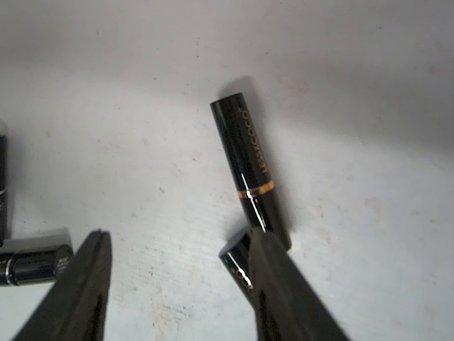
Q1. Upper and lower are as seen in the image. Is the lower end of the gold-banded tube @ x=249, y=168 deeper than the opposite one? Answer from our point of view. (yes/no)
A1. Yes.

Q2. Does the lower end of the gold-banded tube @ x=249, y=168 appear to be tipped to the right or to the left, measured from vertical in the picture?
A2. Right.

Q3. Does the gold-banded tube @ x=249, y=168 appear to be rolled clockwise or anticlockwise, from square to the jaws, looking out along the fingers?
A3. Anticlockwise.

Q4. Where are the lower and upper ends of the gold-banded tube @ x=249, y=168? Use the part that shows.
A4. x=279, y=251 and x=223, y=97

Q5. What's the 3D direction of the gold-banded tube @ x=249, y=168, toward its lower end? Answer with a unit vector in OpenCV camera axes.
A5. x=0.34, y=0.93, z=0.12

